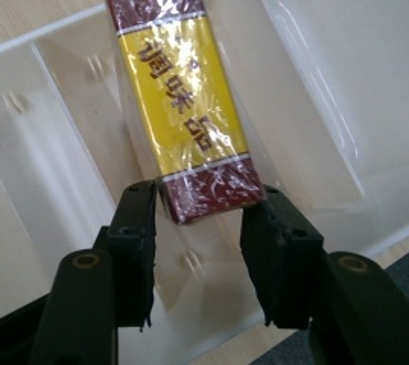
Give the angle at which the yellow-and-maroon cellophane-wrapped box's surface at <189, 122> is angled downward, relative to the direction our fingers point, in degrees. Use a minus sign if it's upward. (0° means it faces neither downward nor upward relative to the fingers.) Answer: -20
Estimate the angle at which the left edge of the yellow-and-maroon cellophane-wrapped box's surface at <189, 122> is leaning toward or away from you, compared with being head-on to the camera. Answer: 7° toward
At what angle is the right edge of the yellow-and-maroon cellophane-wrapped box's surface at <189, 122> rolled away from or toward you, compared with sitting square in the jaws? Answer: 2° away
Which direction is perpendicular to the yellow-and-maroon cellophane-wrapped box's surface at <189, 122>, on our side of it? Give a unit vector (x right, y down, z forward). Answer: [0.16, -0.04, -0.99]
